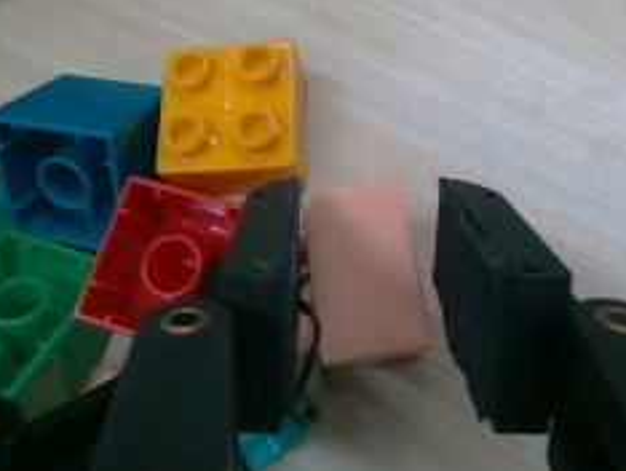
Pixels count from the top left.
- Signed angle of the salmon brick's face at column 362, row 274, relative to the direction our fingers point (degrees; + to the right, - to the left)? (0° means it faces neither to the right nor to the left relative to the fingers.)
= -10
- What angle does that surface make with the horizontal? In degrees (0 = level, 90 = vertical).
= 4 deg
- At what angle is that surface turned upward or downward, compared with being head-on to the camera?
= 14 deg upward
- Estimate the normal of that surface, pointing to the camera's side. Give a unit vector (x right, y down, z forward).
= x=-0.13, y=-0.31, z=-0.94
